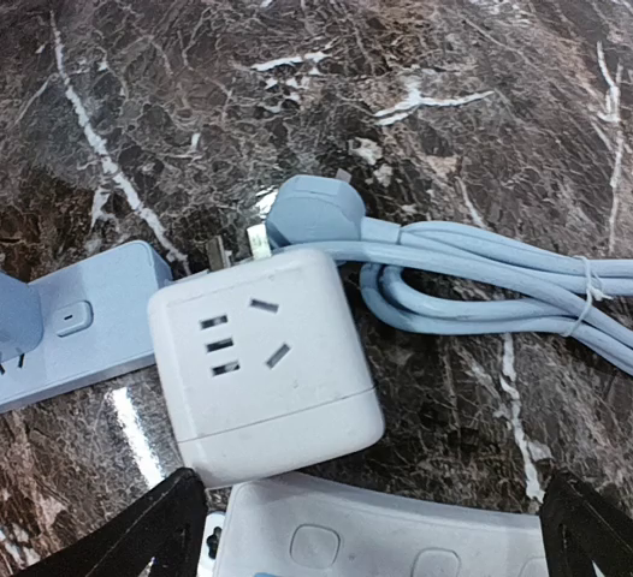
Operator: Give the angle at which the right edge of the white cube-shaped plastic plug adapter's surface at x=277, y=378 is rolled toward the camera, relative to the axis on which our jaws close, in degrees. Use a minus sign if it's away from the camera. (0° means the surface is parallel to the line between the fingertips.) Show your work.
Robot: Normal (right, down, forward): [-0.02, -0.24, -0.97]
Line between the fingertips: [0.99, -0.01, -0.15]
Result: -7
